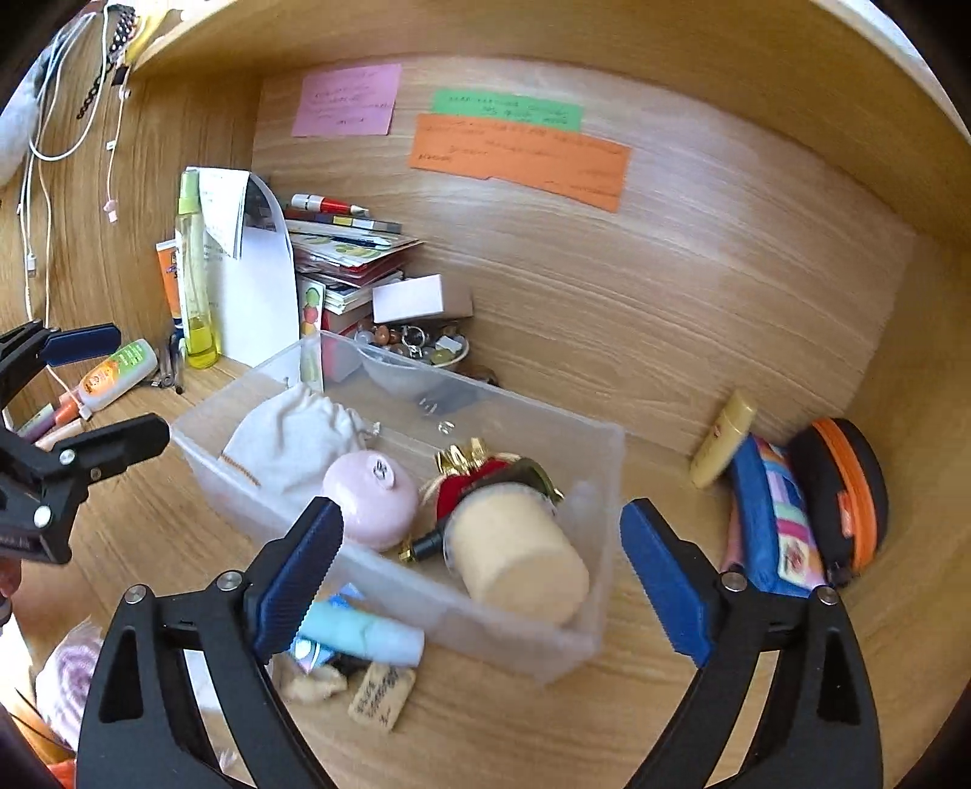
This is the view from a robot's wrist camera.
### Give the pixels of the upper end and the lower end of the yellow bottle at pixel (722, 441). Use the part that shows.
(748, 395) and (693, 486)

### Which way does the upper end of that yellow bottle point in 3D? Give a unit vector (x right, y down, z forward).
x=0.17, y=-0.82, z=-0.54

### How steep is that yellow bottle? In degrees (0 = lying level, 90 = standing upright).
89°

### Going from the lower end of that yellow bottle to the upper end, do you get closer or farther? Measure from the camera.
closer

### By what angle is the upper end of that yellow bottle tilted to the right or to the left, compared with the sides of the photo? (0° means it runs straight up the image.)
31° to the right

